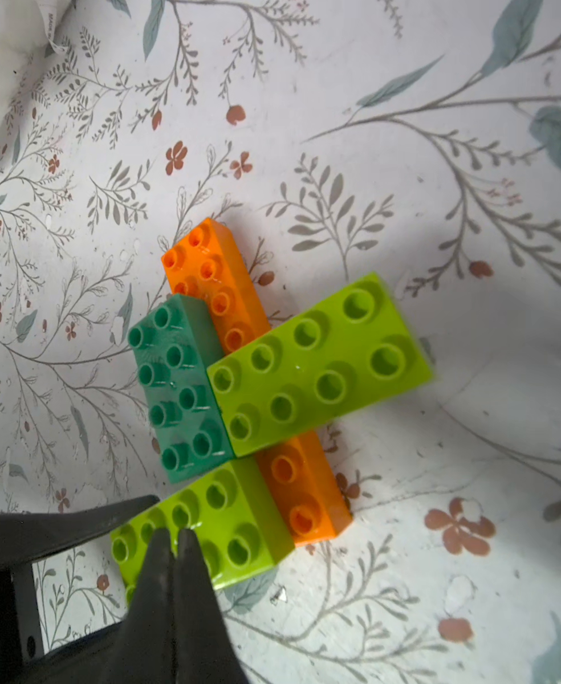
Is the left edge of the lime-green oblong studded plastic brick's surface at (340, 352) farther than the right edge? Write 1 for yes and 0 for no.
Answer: 1
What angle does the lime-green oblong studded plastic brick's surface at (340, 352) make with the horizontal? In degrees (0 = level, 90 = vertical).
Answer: 5°
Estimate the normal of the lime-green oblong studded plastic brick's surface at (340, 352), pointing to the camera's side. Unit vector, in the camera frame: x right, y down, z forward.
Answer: (-0.46, -0.14, -0.87)
